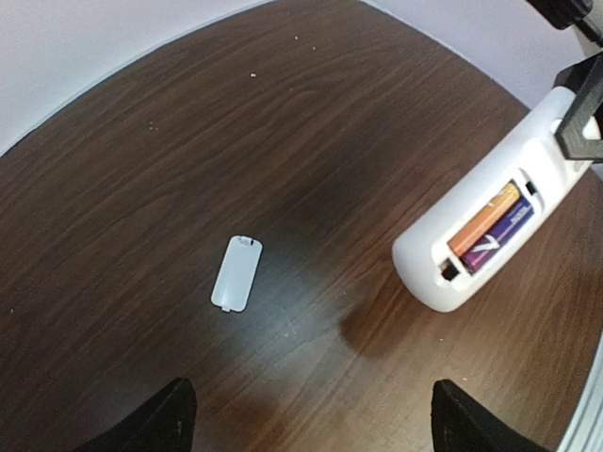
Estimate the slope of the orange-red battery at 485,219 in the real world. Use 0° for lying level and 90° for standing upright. 28°
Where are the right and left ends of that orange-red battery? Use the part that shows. 516,187 and 452,251
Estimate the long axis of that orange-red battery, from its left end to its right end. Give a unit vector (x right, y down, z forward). [0.74, -0.66, -0.12]
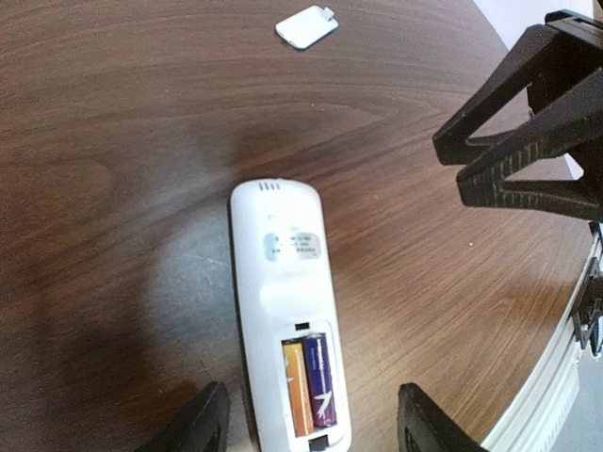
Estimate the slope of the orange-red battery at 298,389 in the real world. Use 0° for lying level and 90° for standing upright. 0°
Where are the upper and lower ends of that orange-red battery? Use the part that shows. 292,342 and 305,435
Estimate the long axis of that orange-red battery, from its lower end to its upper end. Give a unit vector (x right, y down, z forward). [-0.12, -0.96, 0.24]
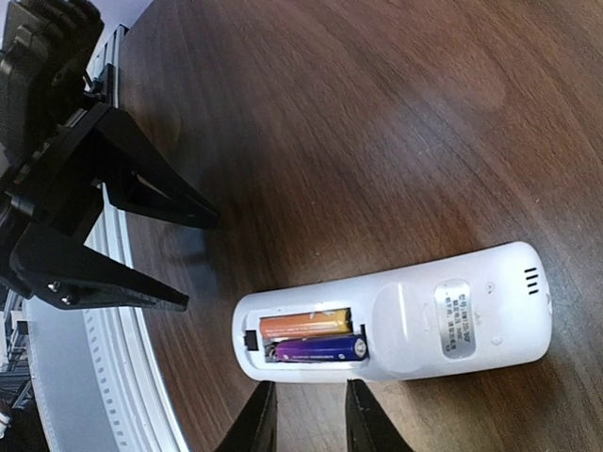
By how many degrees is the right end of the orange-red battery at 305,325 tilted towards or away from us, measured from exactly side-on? 32° towards us
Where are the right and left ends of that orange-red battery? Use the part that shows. 350,320 and 260,328
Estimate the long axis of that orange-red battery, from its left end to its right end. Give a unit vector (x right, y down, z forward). [0.85, -0.23, -0.48]
